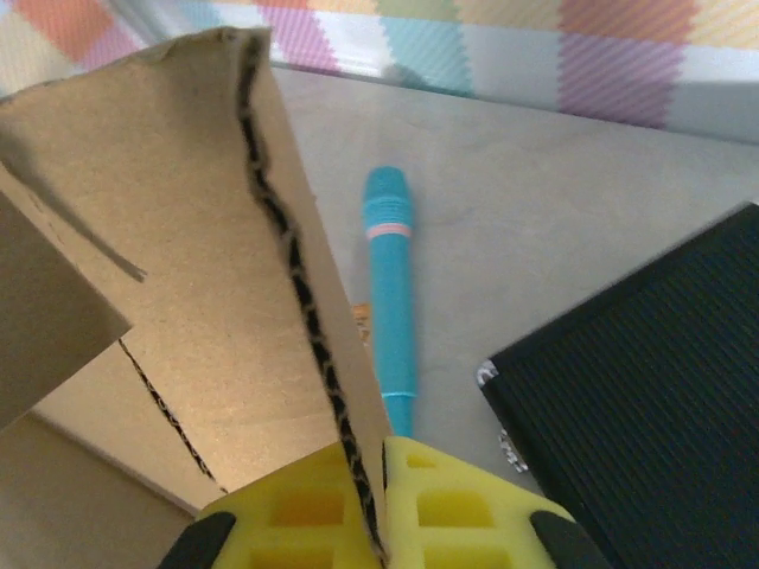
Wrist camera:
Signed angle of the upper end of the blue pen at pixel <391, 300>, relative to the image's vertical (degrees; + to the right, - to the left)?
-4
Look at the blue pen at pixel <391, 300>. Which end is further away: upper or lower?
Upper
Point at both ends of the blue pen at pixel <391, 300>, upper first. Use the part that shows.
<382, 167> and <400, 436>
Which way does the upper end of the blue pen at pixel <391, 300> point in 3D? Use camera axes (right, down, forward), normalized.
(-0.05, -0.93, 0.37)
